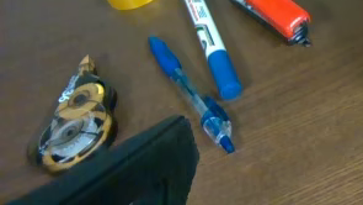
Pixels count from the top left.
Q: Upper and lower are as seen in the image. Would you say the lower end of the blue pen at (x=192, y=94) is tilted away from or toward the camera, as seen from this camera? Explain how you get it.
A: Ends: lower (x=235, y=149); upper (x=148, y=37)
Axis, upper to lower (right, down, forward): [0.41, 0.58, -0.70]
Result: toward the camera
